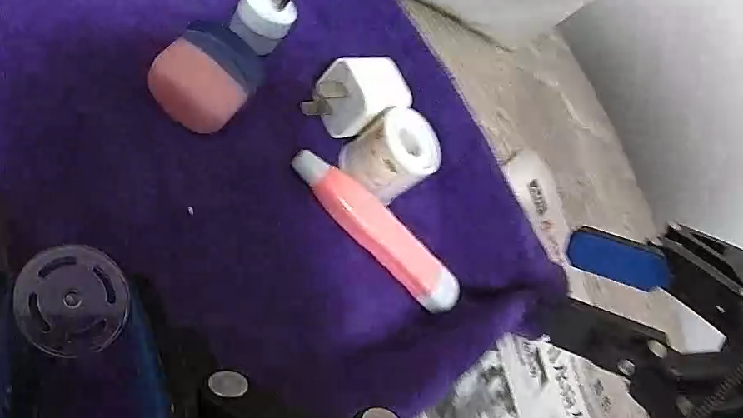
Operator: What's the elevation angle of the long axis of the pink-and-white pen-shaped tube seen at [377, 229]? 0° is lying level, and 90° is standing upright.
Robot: 1°
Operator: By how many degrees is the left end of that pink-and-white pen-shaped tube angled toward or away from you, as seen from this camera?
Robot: toward me by 20°
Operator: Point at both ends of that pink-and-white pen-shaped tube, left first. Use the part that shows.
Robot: [297, 155] and [452, 306]
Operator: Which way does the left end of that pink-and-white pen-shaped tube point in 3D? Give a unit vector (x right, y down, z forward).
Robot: x=-0.71, y=-0.64, z=-0.29
